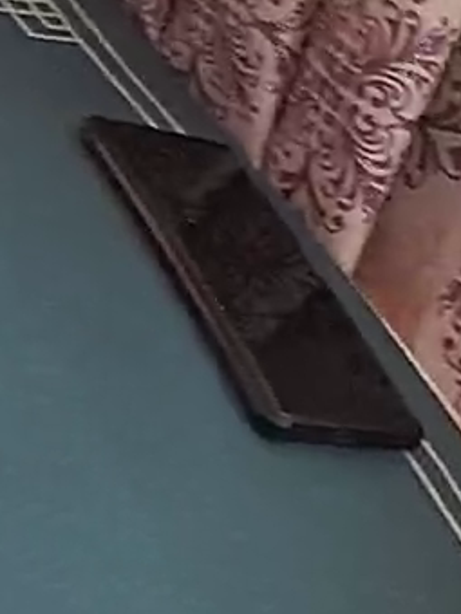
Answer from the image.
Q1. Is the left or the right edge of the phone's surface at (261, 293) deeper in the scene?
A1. right

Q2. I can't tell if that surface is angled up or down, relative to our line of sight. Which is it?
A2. up

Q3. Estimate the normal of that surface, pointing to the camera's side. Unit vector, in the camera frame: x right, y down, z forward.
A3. [0.49, -0.73, -0.48]

